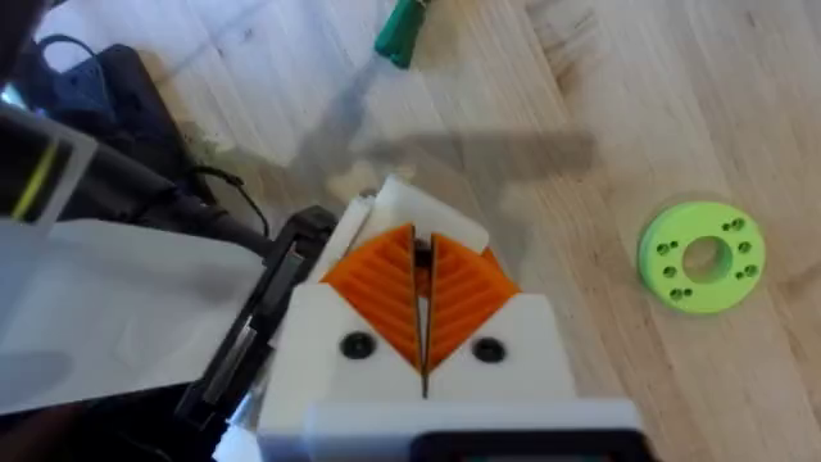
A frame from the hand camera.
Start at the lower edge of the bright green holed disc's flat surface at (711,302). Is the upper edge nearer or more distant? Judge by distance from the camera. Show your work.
Normal (right, down, forward): x=-0.06, y=0.17, z=-0.98
Result: Nearer

